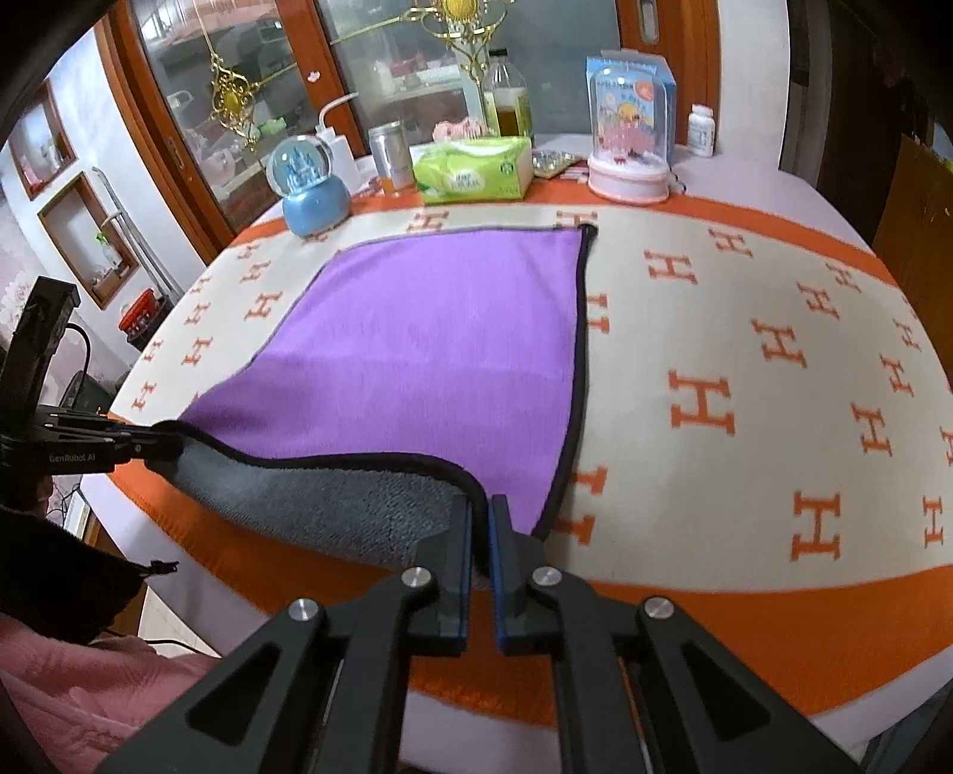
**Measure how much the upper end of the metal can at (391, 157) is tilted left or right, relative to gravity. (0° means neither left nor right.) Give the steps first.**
Ends: upper (382, 124); lower (400, 191)
Axis, lower to upper (right, down, forward): (-0.18, -0.72, -0.67)
Up: (-0.17, -0.59, -0.79)
Result: 2° right

